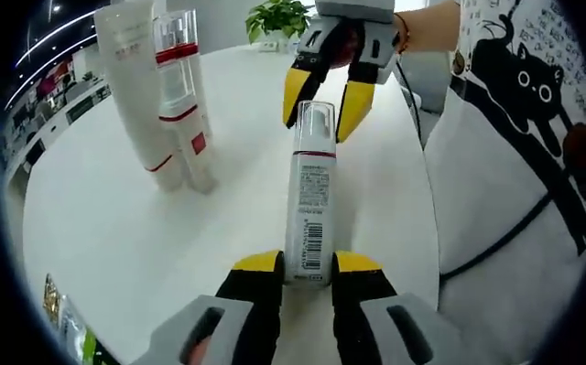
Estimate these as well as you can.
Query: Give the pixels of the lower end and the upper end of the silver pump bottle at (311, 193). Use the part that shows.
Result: (305, 285) and (316, 101)
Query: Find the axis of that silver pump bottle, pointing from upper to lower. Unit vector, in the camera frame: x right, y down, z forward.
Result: (-0.08, 0.97, -0.23)
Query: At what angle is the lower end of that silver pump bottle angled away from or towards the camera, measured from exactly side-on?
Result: 13 deg towards the camera.
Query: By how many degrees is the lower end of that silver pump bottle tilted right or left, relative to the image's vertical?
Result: 3 deg left.
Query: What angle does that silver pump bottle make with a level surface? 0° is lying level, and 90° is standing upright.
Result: 30 deg.
